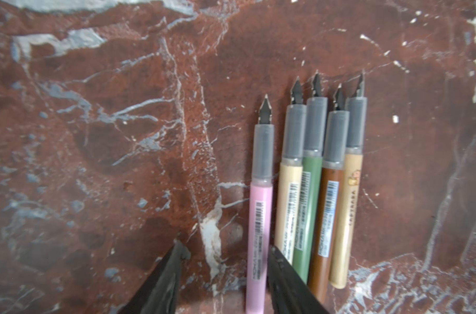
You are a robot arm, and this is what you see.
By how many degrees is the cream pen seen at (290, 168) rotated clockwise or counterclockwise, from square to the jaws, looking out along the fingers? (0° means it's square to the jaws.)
Clockwise by 5°.

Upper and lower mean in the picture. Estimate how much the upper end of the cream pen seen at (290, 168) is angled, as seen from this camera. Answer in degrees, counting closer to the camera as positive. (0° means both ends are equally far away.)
6

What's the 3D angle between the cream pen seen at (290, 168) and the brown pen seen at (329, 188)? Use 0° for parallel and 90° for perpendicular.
1°.

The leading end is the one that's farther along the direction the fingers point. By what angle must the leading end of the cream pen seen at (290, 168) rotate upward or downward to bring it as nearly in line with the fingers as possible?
Turn it downward by 67°.

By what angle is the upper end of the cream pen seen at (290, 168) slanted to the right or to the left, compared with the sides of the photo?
To the right by 5°.

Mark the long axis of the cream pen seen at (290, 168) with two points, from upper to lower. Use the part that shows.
(299, 78) and (282, 260)

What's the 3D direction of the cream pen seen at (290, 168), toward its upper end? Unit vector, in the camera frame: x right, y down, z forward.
[0.08, -1.00, -0.05]

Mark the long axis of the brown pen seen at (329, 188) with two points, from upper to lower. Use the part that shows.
(343, 84) and (314, 299)

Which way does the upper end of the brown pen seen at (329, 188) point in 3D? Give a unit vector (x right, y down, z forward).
[0.10, -0.99, -0.07]

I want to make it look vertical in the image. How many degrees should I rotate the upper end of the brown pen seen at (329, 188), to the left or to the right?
Turn it to the left by 8°.

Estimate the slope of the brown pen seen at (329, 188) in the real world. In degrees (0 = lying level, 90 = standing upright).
0°.

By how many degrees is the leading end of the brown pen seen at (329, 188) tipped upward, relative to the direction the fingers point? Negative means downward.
68

